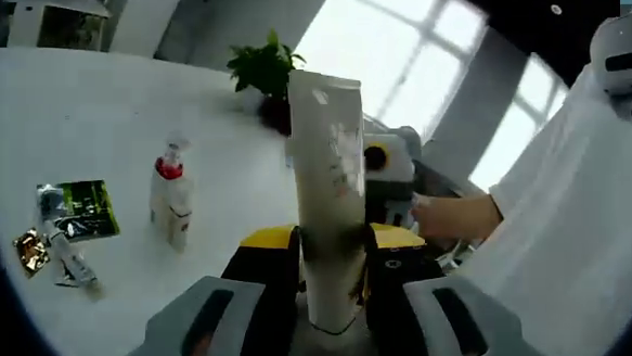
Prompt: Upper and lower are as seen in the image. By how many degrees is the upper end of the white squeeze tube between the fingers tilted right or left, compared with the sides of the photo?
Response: 2° left.

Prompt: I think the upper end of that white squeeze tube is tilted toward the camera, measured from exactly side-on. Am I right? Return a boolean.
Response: True

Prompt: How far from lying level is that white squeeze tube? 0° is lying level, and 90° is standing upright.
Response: 58°.

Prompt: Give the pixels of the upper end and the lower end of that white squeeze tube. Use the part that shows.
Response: (326, 69) and (334, 333)

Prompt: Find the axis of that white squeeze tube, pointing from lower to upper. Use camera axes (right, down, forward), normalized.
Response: [-0.05, -0.94, -0.35]

